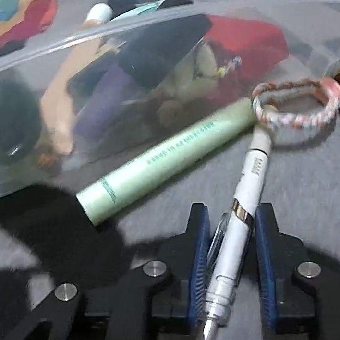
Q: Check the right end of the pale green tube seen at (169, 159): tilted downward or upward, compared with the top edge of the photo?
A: upward
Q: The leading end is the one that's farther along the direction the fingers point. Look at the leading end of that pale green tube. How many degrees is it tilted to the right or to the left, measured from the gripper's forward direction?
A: 48 degrees to the right
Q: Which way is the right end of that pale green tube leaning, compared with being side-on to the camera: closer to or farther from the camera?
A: farther from the camera
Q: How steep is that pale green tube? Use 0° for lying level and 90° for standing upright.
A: 0 degrees
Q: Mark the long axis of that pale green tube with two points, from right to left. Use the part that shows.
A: (255, 108) and (84, 211)
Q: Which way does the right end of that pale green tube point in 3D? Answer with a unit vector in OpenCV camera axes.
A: [0.80, -0.50, 0.34]
